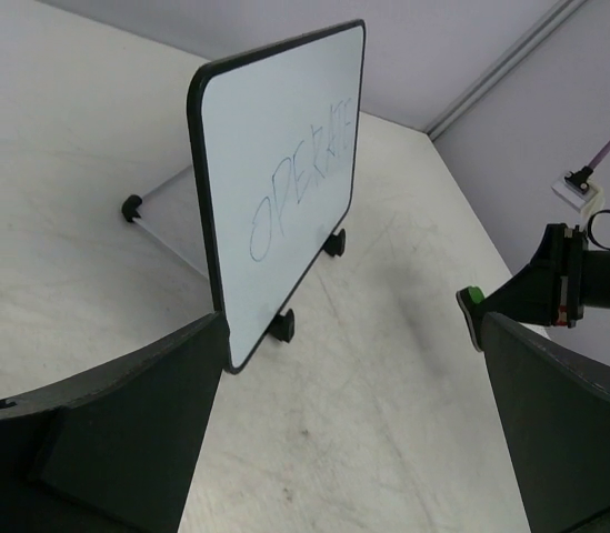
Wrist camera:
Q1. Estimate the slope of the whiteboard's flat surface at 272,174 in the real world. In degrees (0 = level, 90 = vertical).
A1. 54°

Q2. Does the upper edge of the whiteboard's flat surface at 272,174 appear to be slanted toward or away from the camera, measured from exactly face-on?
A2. toward

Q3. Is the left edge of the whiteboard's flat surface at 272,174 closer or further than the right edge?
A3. closer

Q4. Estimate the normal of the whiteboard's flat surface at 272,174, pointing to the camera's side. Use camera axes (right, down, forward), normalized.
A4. (0.93, 0.22, -0.29)

